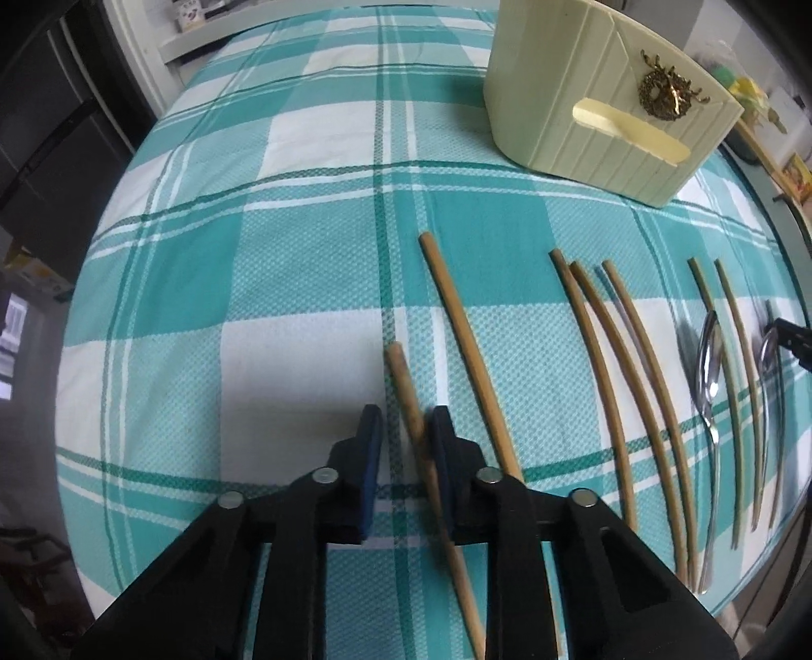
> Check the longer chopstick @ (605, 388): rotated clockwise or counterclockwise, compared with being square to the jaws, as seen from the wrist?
Counterclockwise
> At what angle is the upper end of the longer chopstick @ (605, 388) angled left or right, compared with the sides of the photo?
Left by 15°
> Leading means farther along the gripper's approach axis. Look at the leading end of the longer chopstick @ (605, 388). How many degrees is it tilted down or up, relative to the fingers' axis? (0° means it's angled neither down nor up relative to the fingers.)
Up by 57°
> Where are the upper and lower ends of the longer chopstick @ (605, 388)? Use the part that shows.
(553, 249) and (630, 532)
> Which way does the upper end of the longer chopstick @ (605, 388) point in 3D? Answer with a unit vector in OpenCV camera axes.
x=-0.22, y=-0.92, z=0.32
